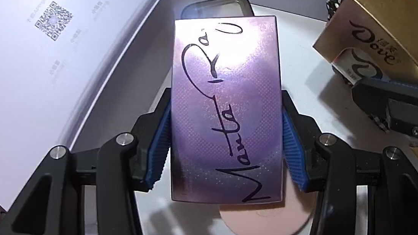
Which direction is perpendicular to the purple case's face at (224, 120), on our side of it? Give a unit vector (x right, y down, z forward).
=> [-0.12, 0.05, -0.99]
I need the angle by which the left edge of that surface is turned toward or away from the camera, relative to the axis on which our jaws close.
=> 4 degrees away
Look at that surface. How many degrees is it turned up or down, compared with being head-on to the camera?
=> 3 degrees down
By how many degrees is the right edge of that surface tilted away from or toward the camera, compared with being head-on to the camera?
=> 3 degrees toward
